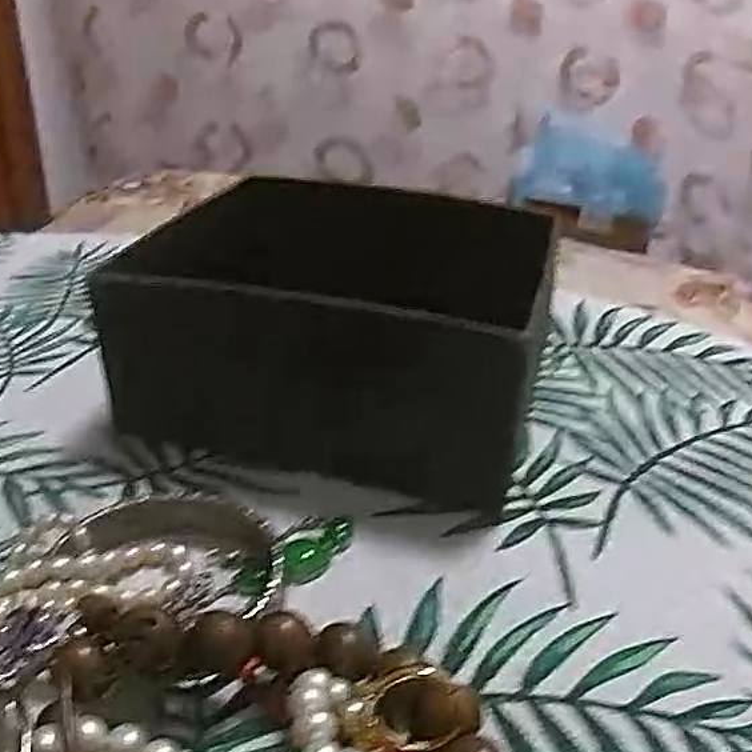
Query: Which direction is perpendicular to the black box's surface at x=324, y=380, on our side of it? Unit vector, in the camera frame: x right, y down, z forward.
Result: (-0.28, 0.45, -0.85)
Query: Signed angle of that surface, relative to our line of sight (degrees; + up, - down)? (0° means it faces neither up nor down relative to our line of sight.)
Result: -29
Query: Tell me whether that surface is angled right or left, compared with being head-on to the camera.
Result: Left
